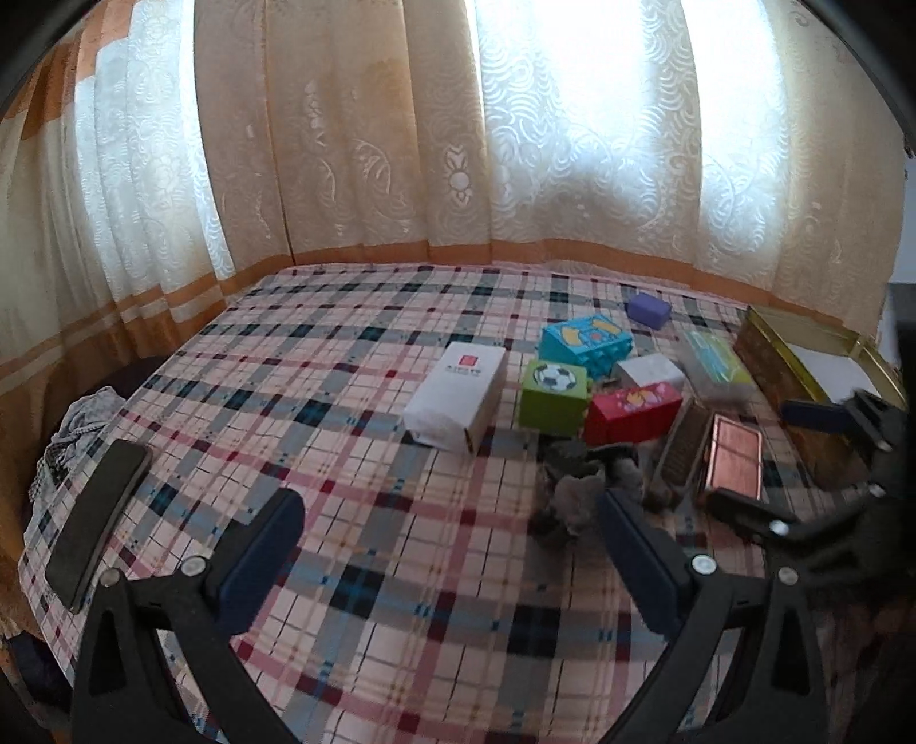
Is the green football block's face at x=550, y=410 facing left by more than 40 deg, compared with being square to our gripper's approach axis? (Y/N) N
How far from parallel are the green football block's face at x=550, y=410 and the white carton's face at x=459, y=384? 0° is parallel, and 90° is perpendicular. 85 deg
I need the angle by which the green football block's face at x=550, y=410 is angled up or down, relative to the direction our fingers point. 23 deg down
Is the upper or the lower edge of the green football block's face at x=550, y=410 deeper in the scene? the lower edge
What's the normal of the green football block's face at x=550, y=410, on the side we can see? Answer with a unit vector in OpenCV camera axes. [-0.30, 0.54, -0.79]
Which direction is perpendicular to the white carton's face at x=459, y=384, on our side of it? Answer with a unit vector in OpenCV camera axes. [-0.06, -0.78, -0.62]
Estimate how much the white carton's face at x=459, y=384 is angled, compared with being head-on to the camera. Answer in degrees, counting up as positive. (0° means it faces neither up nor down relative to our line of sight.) 49
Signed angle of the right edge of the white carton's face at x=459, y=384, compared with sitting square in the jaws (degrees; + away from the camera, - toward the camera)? -5
